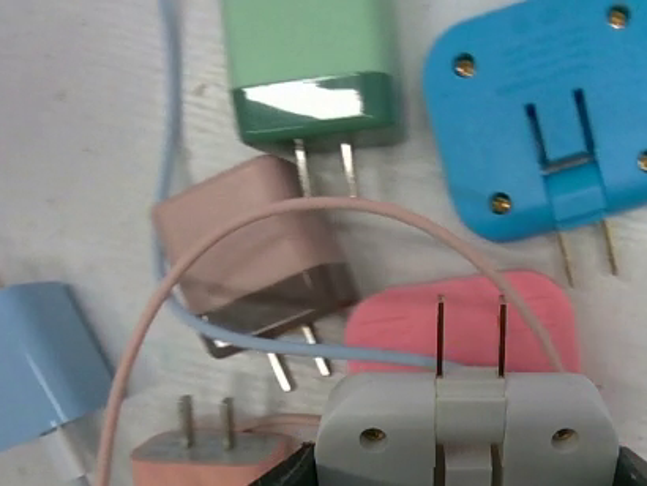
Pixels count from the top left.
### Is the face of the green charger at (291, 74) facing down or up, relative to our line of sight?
Up.

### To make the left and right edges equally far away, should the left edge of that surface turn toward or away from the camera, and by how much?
Turn it toward the camera by 20 deg.

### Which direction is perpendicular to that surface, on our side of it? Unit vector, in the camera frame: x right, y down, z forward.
x=-0.30, y=-0.08, z=-0.95

